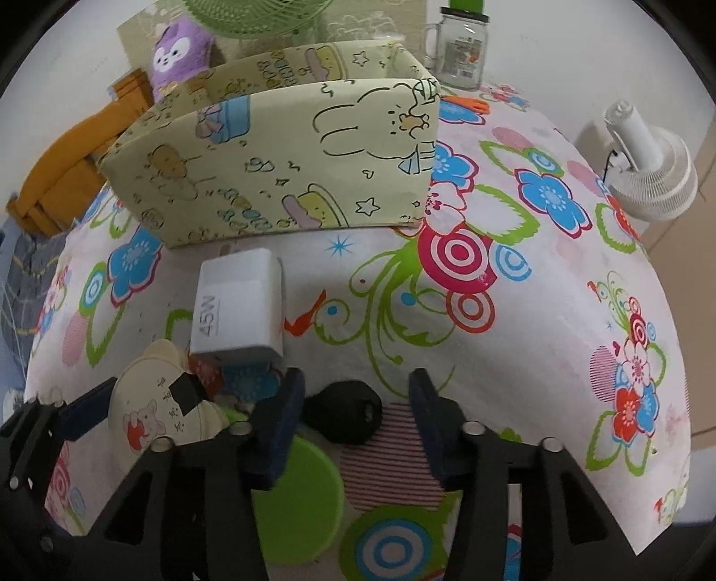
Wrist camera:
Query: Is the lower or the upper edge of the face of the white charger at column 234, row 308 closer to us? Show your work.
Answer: Normal (right, down, forward): x=-0.02, y=-0.48, z=-0.88
Result: lower
